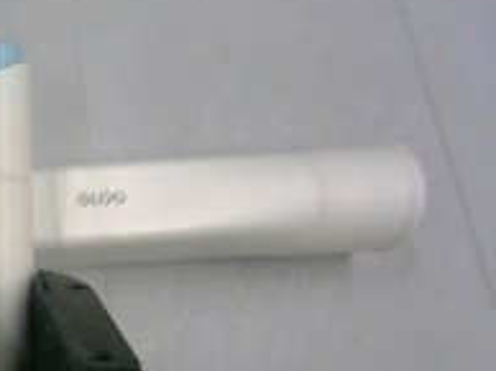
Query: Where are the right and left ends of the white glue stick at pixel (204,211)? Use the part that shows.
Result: (423,199) and (35,220)
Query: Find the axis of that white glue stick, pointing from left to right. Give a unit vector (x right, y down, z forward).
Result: (0.90, -0.02, 0.43)
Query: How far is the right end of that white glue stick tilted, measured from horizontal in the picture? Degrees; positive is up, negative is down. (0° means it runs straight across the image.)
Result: 3
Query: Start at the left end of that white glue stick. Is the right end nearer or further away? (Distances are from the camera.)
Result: further away
